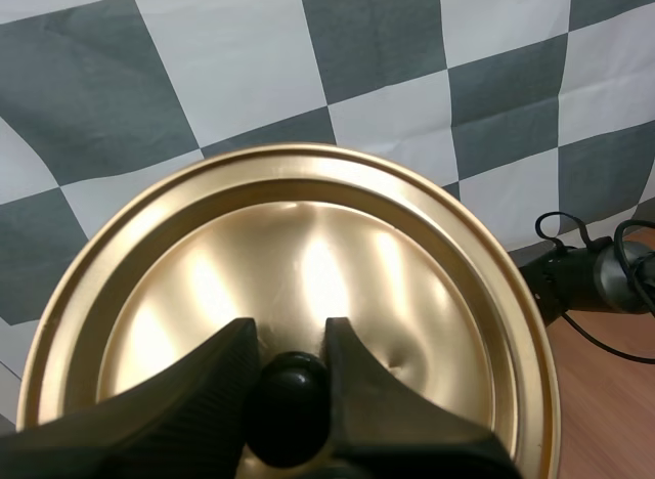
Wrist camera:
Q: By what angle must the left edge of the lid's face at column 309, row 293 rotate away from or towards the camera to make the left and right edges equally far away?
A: Turn it towards the camera by 3°.
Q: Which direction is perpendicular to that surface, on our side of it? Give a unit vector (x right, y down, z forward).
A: [-0.01, -0.16, -0.99]
